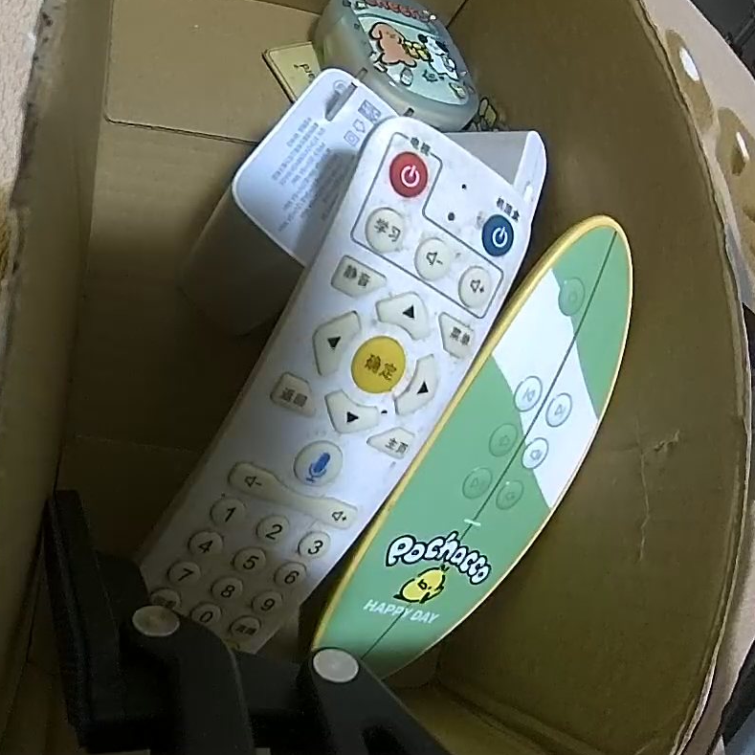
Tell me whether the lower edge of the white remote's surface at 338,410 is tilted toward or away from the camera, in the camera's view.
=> away from the camera
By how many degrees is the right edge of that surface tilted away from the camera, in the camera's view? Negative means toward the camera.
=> 19
